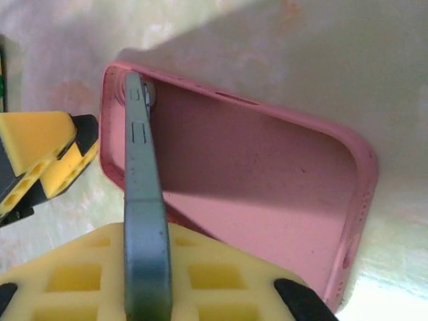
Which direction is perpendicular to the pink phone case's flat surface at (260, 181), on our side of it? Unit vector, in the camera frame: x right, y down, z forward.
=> [-0.67, 0.16, -0.72]
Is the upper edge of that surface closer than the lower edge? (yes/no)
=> yes
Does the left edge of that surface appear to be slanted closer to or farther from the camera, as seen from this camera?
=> farther
